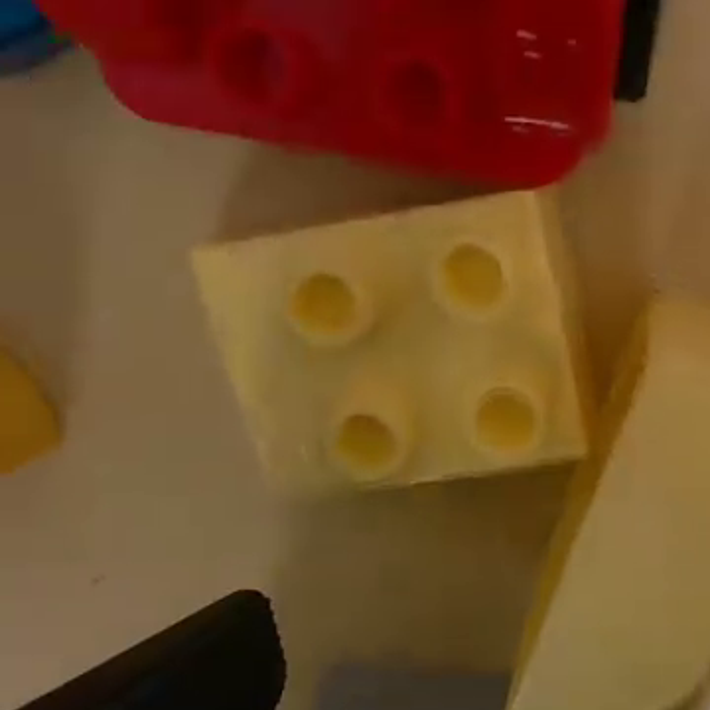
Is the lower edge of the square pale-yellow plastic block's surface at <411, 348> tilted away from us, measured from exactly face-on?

Yes

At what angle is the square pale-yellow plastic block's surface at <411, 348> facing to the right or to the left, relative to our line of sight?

Left by 19°

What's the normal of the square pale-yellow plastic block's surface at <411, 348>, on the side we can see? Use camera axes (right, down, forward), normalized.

[-0.36, 0.32, -0.87]

